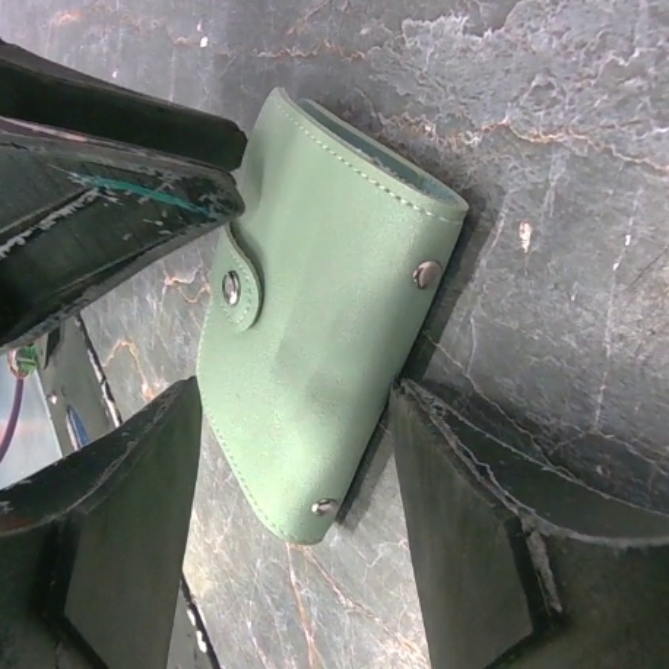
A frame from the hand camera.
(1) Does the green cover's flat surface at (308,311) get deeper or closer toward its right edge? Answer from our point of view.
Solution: closer
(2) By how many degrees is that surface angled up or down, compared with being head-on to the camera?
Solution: 5 deg down
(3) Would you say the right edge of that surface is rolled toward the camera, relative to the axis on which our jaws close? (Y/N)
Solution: Y
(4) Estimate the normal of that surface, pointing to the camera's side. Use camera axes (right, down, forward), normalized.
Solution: (-0.76, 0.08, -0.64)
